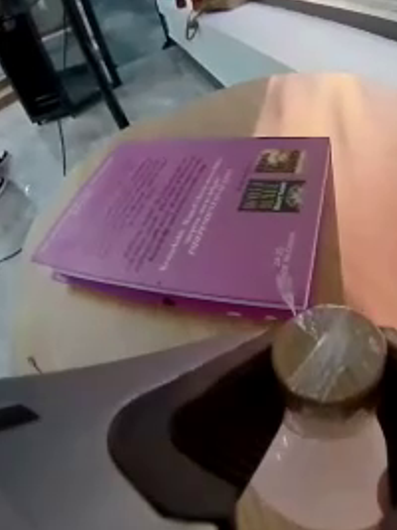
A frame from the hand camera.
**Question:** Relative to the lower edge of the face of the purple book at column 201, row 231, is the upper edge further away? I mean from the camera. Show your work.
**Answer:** Normal (right, down, forward): [-0.38, -0.52, -0.76]
Result: Yep

